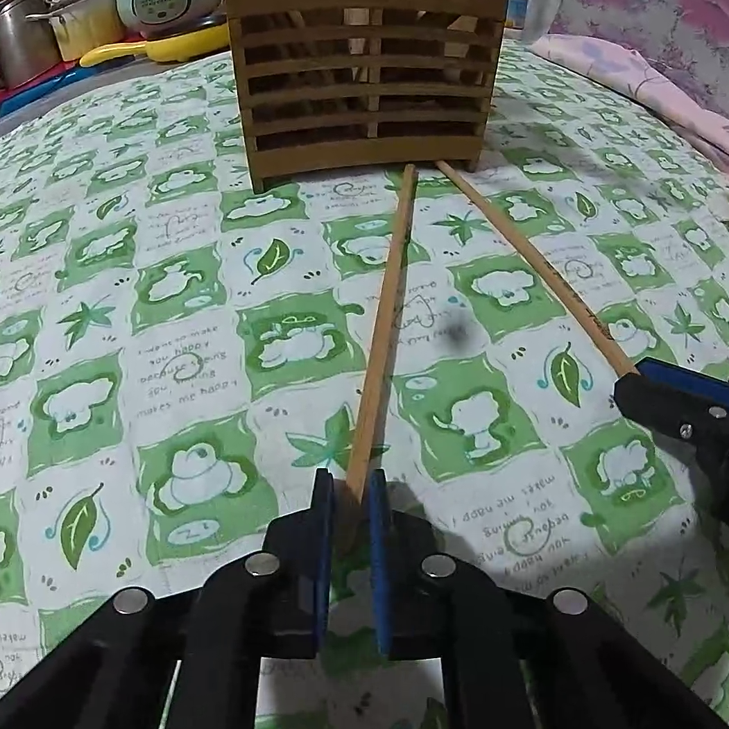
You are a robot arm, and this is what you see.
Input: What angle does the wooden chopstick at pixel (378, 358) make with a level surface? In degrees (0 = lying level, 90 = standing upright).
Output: 0 deg.
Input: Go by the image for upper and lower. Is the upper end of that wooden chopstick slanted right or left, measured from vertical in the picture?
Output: Right.
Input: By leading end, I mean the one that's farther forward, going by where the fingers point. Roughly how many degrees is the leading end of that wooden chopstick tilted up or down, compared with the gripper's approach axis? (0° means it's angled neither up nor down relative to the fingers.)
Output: Up by 42 deg.
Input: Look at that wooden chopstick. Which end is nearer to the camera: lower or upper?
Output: Lower.
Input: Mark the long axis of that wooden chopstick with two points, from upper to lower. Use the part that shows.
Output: (410, 163) and (342, 553)
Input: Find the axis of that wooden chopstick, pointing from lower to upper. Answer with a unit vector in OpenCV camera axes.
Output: (0.16, -0.81, 0.56)
